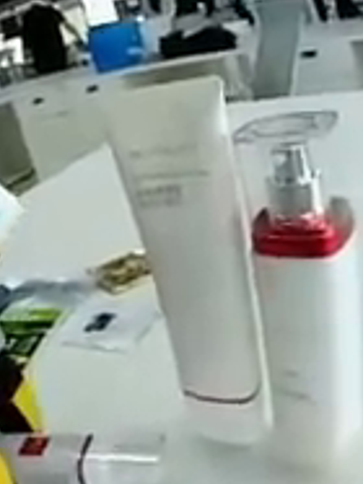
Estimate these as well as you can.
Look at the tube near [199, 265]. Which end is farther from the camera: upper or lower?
lower
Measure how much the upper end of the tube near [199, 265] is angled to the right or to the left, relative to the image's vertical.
left by 12°
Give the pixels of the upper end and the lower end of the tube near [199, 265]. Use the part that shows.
[156, 85] and [231, 447]
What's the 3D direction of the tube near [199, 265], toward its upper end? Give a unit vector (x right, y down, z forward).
x=-0.20, y=-0.92, z=-0.33
